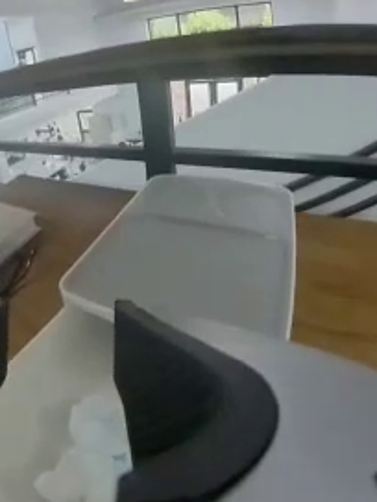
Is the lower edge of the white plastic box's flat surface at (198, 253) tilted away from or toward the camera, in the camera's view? Toward.
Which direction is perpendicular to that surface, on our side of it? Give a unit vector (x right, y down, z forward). (0.04, -0.74, -0.68)
